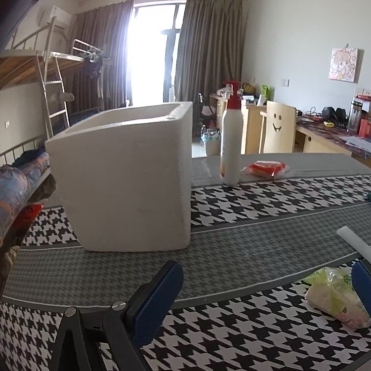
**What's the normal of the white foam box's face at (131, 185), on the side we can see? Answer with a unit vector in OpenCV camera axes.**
x=-0.05, y=0.49, z=-0.87

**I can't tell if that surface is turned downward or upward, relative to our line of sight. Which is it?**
Downward

